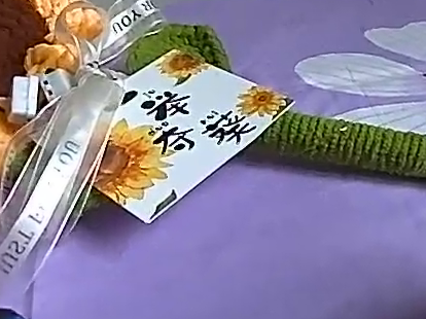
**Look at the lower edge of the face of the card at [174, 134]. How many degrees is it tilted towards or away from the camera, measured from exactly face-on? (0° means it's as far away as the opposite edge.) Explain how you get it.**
Normal (right, down, forward): [-0.03, -0.75, -0.66]
Result: 51 degrees towards

